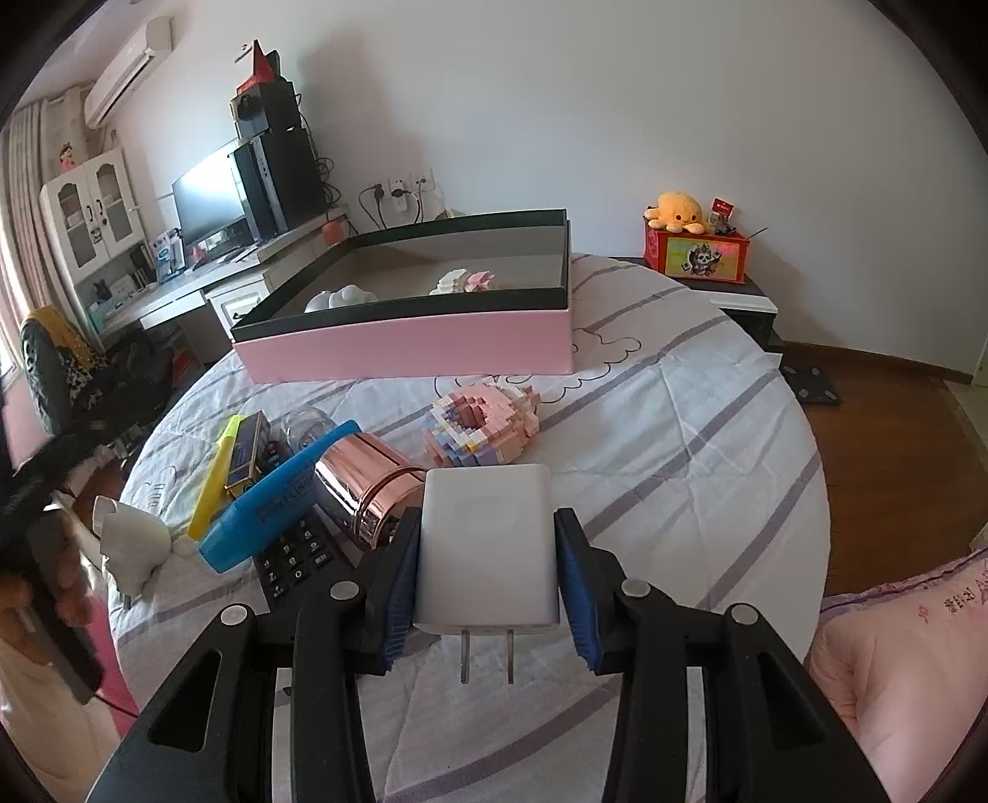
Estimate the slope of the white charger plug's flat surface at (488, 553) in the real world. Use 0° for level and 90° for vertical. 7°.
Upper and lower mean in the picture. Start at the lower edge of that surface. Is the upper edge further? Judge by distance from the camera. Yes.
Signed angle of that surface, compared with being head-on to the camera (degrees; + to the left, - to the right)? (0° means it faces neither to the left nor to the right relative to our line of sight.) 7
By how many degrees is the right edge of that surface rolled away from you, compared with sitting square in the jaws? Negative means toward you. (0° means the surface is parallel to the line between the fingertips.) -7
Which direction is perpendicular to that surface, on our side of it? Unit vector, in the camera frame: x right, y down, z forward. (-0.11, -0.69, -0.71)
